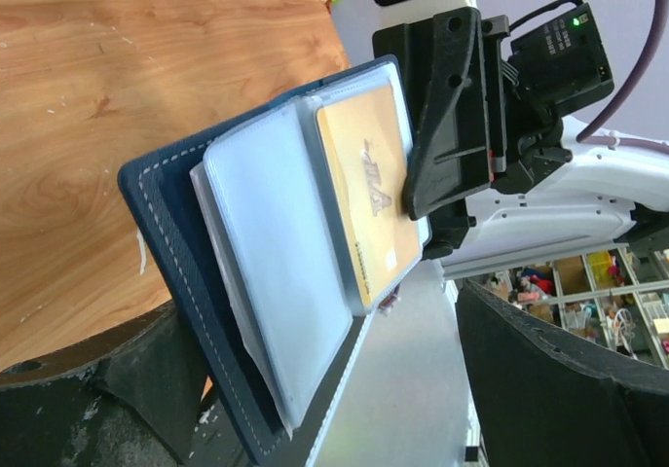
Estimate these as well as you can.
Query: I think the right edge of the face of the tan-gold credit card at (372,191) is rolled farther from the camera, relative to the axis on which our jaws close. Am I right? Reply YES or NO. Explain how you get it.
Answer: Normal (right, down, forward): (0.79, 0.02, -0.61)
Line between the fingertips: (1.00, 0.01, -0.01)
Result: YES
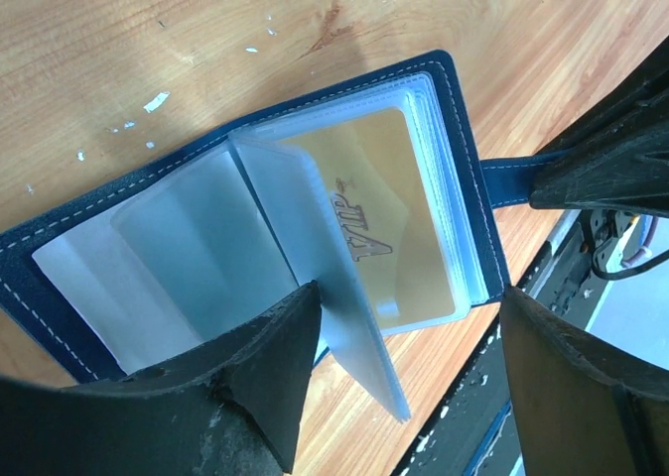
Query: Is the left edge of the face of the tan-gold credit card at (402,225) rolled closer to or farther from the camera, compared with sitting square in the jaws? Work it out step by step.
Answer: Normal (right, down, forward): (-0.02, 0.42, -0.91)
Line between the fingertips: (0.98, 0.01, -0.17)
Result: Closer
